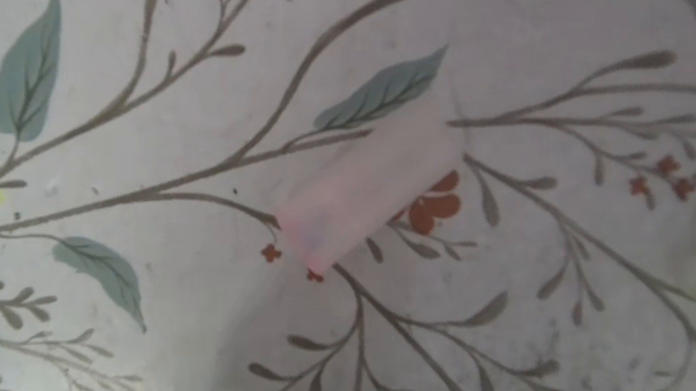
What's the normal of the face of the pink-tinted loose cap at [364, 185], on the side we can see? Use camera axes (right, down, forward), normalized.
(0.16, 0.15, -0.98)
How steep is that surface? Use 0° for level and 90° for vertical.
1 deg
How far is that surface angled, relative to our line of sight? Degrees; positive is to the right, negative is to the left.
11
